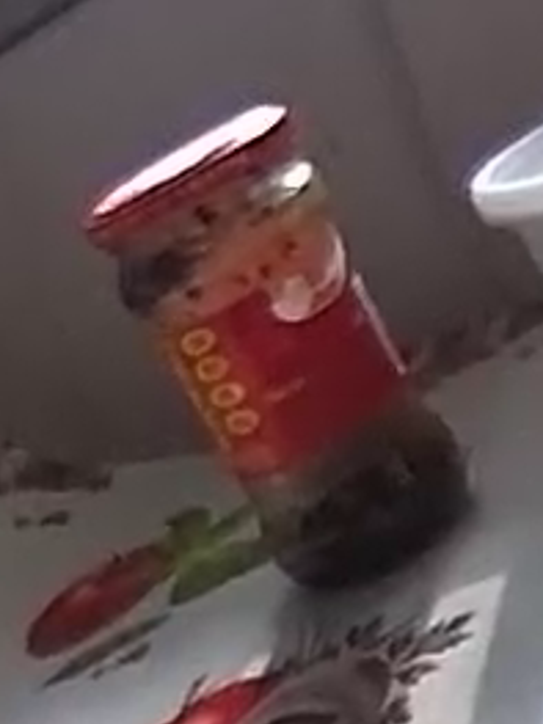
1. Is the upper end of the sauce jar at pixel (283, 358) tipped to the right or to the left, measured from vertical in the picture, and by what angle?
27 degrees to the left
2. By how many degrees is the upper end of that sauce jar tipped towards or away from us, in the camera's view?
13 degrees towards us
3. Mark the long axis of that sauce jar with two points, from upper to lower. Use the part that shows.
(179, 148) and (394, 566)
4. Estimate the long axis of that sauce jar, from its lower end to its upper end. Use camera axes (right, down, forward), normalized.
(-0.47, -0.86, -0.22)
